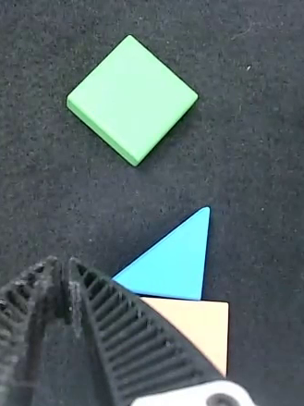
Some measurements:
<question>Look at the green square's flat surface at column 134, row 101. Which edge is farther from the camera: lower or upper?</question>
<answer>upper</answer>
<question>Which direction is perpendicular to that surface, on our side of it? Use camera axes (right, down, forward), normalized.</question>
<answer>[0.22, -0.17, -0.96]</answer>
